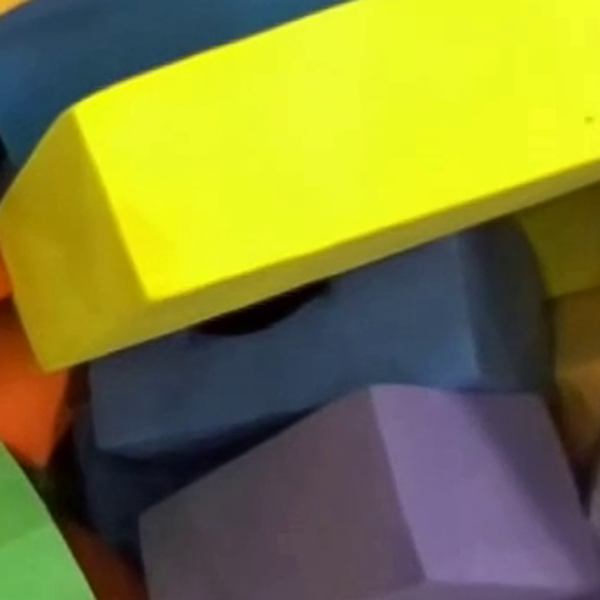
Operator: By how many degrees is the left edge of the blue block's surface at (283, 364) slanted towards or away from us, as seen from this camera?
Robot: Away by 25°.
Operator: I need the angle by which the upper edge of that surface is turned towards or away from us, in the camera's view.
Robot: Away by 2°.
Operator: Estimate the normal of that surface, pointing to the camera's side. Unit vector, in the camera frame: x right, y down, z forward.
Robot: (-0.42, -0.07, -0.91)
